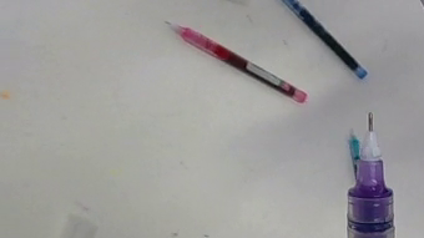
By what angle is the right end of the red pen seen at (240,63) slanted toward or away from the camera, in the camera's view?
away by 16 deg
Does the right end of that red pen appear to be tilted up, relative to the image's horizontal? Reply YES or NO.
NO
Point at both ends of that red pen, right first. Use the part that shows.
(305,99) and (167,23)
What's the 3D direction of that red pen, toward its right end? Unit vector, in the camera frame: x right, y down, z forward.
[0.89, 0.37, 0.26]
